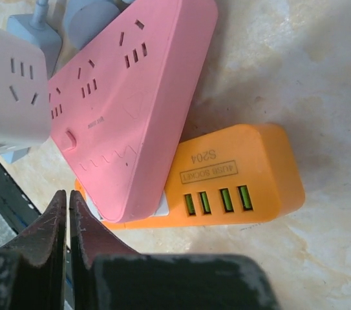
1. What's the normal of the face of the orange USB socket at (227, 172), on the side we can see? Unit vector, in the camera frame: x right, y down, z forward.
[-0.56, 0.09, -0.83]
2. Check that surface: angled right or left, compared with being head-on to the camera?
left
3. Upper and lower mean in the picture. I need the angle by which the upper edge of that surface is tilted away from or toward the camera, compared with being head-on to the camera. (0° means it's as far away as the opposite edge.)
8 deg toward the camera
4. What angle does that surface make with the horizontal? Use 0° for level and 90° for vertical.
20 deg
